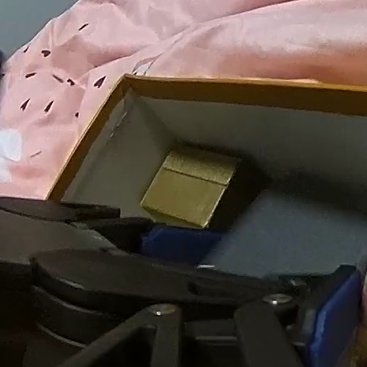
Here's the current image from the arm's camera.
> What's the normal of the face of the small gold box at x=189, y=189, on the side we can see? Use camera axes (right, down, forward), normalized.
x=-0.57, y=-0.49, z=-0.66
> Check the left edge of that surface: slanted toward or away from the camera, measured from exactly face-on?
away
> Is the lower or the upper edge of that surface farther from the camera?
upper
